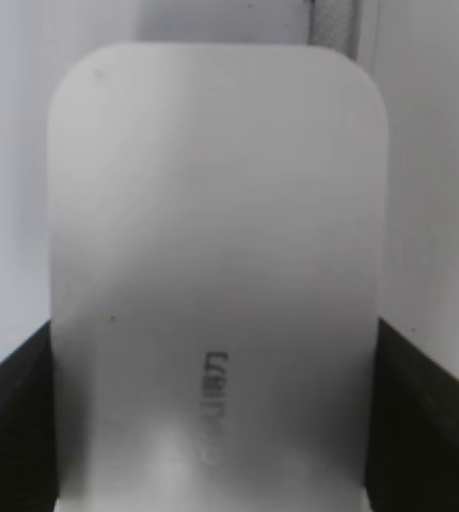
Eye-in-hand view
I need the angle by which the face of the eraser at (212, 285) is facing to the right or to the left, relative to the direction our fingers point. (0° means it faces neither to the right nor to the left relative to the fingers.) 0 deg
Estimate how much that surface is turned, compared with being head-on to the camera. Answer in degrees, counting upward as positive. -12
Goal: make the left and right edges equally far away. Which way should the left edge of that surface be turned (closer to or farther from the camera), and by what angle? turn it 1 deg farther from the camera
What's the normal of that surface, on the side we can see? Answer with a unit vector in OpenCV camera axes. [0.05, 0.15, -0.99]
